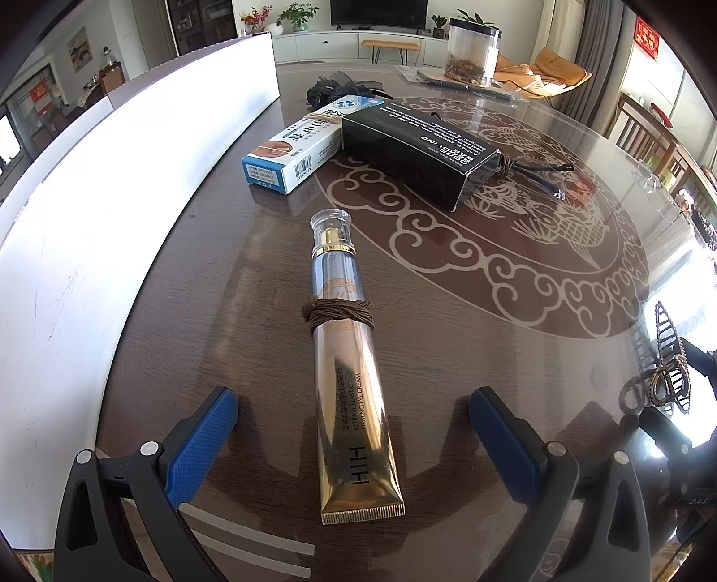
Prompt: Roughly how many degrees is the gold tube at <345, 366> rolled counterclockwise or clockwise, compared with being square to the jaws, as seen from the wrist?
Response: CCW by 8 degrees

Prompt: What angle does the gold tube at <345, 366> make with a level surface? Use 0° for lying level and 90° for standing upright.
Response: 5 degrees

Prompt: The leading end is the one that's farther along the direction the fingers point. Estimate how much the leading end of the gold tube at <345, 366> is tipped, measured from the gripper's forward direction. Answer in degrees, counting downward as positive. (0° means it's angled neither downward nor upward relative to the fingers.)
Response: -53

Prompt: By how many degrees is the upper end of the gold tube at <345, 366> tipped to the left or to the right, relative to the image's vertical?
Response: Left by 6 degrees

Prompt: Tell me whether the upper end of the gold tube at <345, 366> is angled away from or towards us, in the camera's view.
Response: Away

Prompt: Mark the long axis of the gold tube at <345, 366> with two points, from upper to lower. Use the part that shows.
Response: <330, 208> and <362, 522>

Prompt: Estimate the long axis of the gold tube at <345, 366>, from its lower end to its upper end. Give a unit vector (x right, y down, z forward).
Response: [-0.11, -0.90, 0.43]

